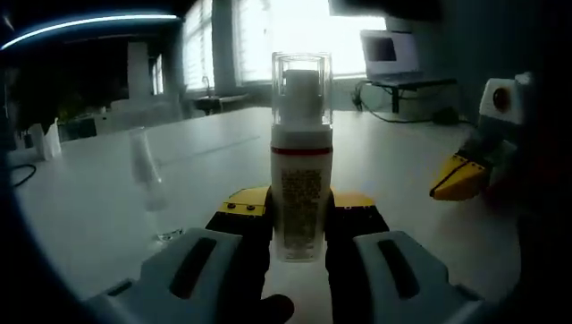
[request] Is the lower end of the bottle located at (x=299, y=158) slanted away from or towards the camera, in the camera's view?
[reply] away
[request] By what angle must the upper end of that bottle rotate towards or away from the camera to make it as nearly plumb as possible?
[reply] turn it 5 degrees towards the camera
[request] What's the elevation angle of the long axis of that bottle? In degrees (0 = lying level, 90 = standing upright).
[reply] 83 degrees
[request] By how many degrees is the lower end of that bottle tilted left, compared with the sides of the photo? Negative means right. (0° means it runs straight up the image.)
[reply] 1
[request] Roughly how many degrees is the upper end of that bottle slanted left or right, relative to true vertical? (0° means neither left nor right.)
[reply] 6 degrees right
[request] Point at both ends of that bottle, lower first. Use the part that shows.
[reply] (x=296, y=261) and (x=301, y=52)
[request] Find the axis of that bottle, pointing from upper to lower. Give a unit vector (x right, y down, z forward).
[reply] [0.00, 0.95, 0.33]
